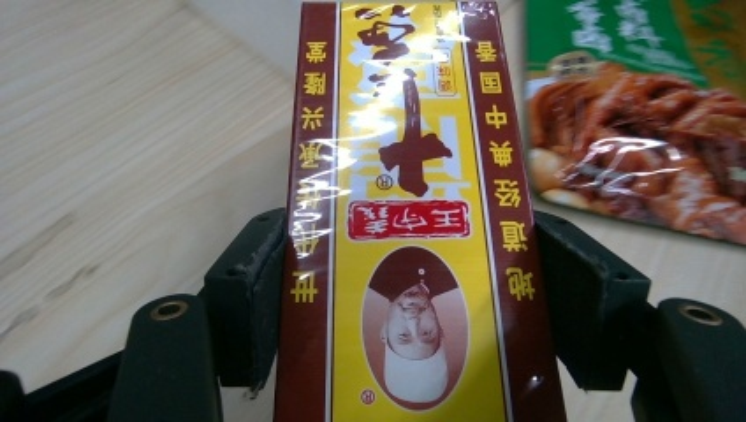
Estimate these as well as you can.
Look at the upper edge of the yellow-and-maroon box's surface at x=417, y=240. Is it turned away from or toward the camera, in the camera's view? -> Away from the camera
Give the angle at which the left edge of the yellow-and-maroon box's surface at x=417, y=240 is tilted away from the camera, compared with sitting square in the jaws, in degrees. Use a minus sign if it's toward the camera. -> 0
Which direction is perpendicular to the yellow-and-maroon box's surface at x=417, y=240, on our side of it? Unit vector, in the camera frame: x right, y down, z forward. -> x=0.00, y=-0.34, z=-0.94
